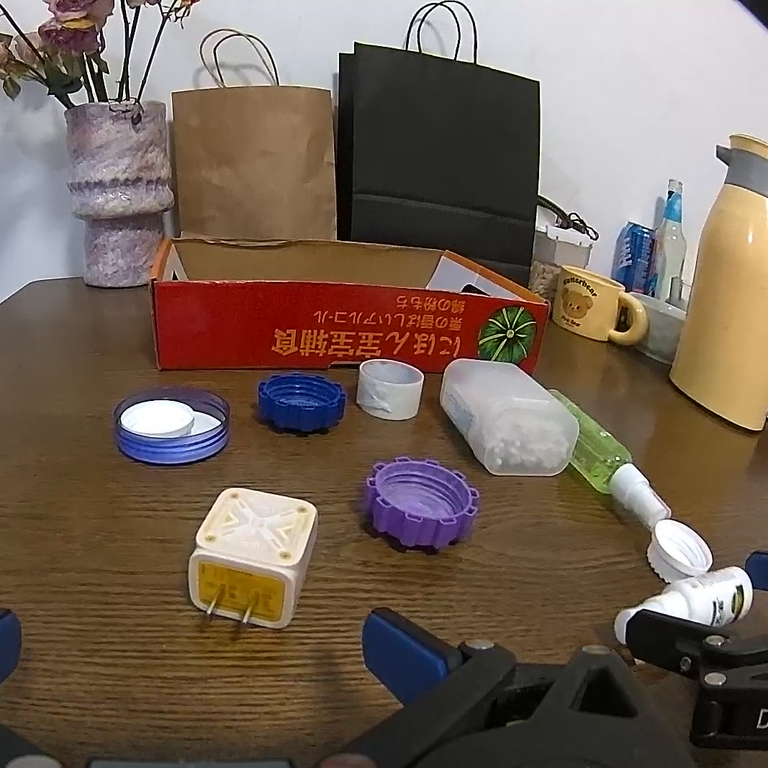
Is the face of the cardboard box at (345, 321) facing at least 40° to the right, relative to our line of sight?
no
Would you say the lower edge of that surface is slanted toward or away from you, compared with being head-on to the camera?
away
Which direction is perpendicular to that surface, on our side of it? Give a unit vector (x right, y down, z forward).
(0.29, 0.45, -0.84)
